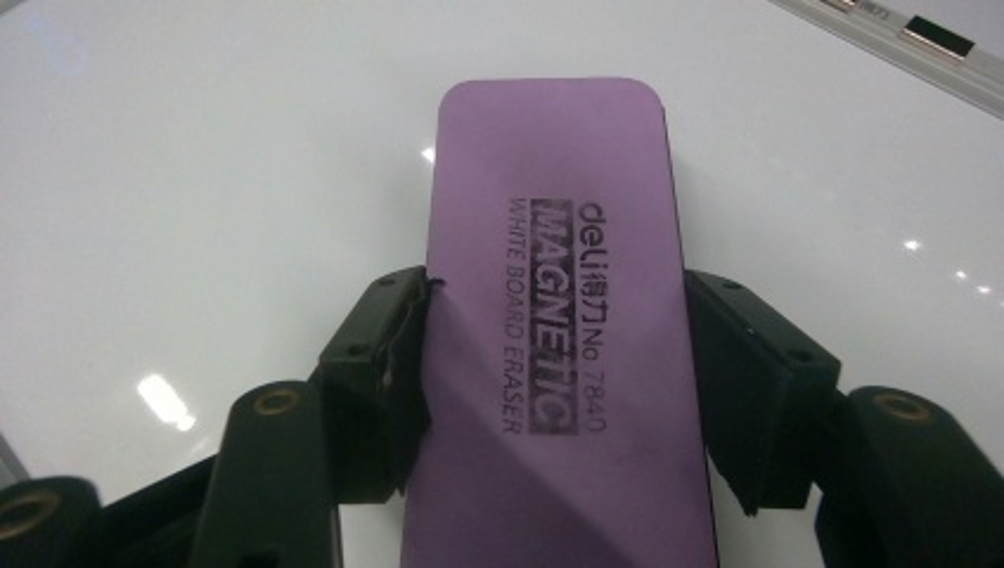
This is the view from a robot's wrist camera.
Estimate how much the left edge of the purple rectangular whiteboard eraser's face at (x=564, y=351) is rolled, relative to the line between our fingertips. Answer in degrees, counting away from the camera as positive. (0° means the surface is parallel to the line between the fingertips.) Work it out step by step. Normal (right, down, forward): [-0.05, -0.34, -0.94]
Line between the fingertips: [1.00, 0.01, 0.01]
Result: 3
